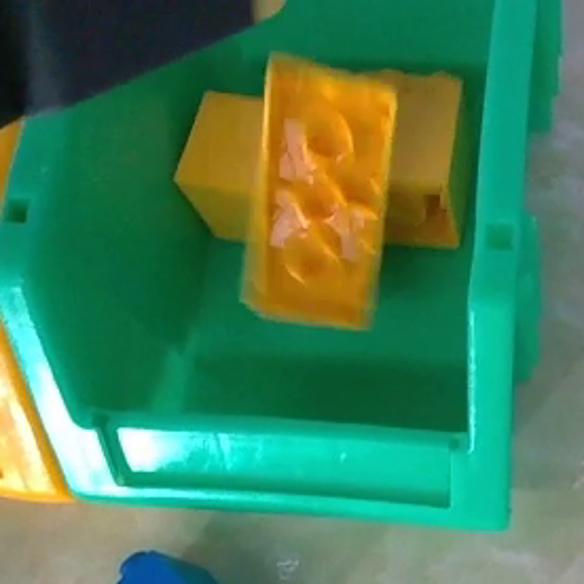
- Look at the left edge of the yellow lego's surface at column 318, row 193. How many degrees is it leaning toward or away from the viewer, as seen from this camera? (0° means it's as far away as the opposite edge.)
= 5 degrees away from the viewer
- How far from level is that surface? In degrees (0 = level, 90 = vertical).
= 31 degrees
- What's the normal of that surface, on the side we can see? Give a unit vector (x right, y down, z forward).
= [-0.13, 0.02, -0.99]
